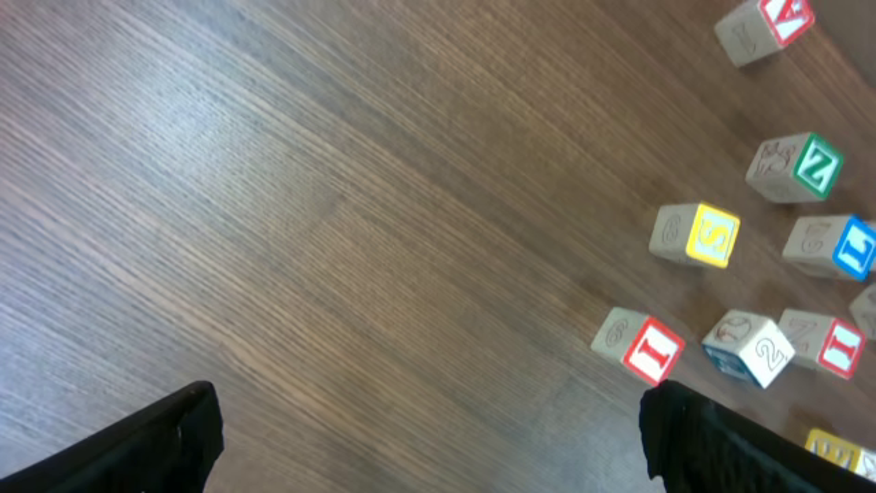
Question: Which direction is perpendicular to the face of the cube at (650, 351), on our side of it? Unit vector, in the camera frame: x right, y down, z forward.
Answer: [0.21, 0.02, -0.98]

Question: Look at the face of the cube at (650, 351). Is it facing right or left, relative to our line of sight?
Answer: Right

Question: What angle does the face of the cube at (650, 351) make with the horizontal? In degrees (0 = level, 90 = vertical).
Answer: 0 degrees

